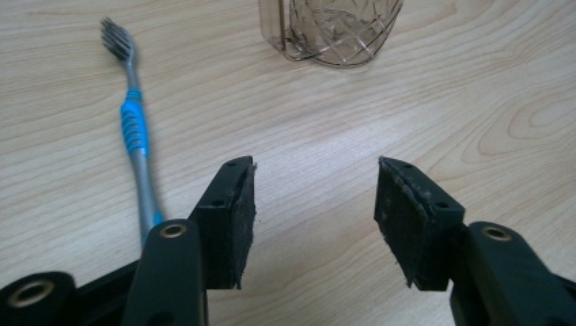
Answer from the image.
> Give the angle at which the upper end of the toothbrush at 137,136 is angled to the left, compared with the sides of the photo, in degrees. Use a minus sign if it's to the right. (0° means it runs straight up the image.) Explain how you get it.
Ends: upper 123,19; lower 151,243
Result: 7
